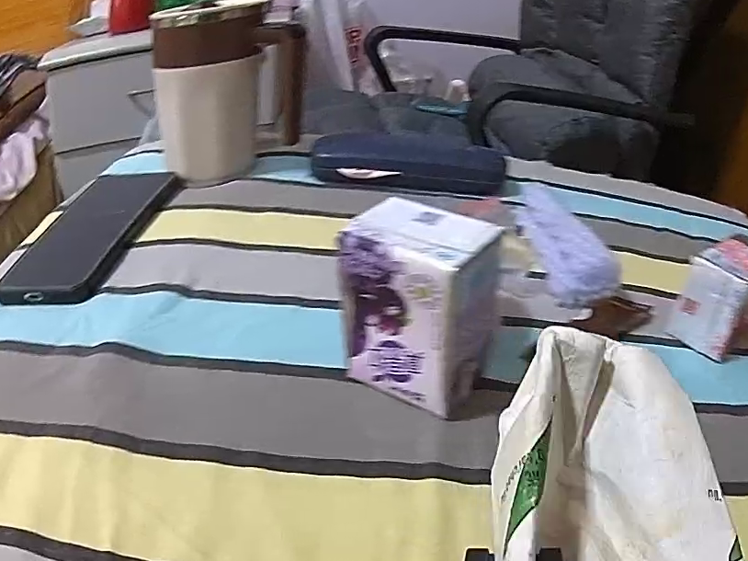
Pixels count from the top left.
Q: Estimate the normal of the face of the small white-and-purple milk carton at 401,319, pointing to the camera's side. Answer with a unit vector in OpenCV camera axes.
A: (-0.60, 0.45, -0.66)
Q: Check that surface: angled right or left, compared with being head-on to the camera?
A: Left
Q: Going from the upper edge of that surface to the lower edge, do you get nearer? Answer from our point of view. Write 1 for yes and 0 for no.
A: 0
